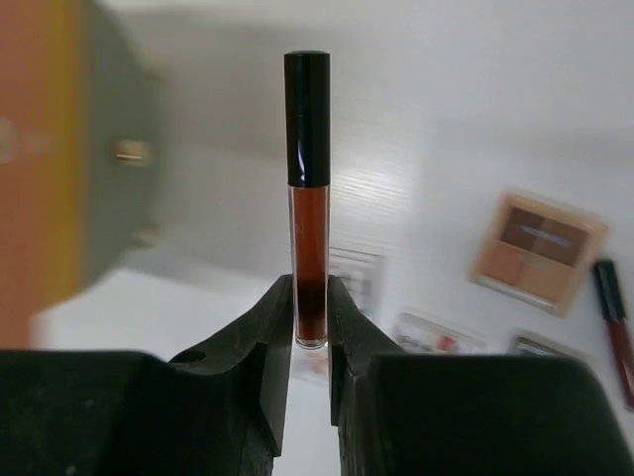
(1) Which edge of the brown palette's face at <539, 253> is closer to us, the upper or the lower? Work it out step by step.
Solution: Normal (right, down, forward): x=-0.34, y=0.14, z=-0.93
Result: Upper
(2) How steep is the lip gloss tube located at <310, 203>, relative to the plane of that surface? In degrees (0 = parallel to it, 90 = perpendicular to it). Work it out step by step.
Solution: Ends: upper <306, 51>; lower <313, 348>
Axis, lower to upper (right, down, forward): x=-0.02, y=-0.91, z=-0.40
Other normal: x=-0.34, y=0.14, z=-0.93
Result: 15°
